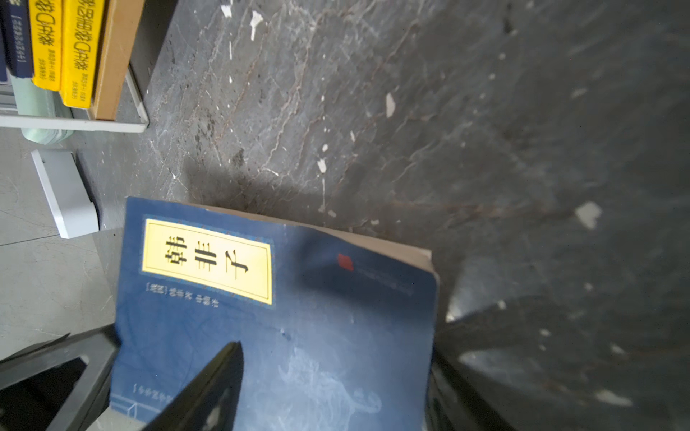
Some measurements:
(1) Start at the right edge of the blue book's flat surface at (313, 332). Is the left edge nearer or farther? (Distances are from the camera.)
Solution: Farther.
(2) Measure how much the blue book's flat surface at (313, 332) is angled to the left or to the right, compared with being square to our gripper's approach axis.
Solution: 31 degrees to the left.
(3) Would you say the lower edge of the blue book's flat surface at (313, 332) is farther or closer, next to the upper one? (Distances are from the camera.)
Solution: Farther.
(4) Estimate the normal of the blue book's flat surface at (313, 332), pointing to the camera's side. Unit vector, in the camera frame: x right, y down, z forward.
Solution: [-0.42, 0.12, -0.90]
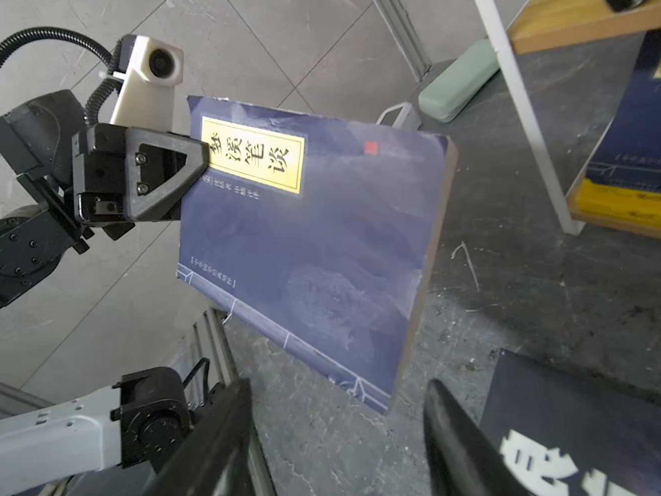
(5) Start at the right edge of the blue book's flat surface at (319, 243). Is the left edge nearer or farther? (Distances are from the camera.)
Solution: Farther.
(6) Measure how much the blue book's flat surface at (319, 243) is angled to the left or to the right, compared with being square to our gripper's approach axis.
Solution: 36 degrees to the left.
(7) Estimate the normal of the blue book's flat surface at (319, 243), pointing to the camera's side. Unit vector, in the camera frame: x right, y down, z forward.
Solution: [-0.54, 0.11, -0.83]
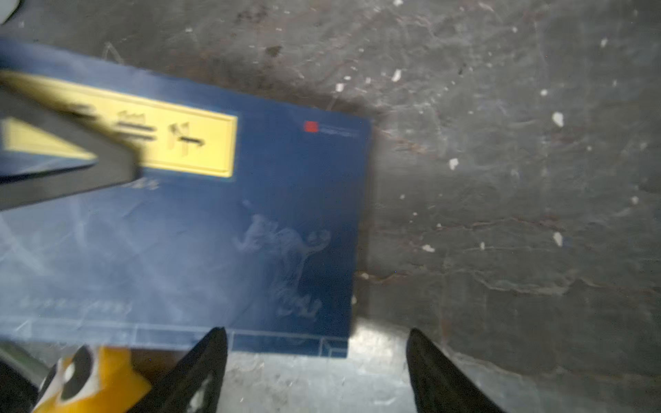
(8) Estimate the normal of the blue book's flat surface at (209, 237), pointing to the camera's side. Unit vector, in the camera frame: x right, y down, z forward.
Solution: [0.17, -0.02, -0.99]
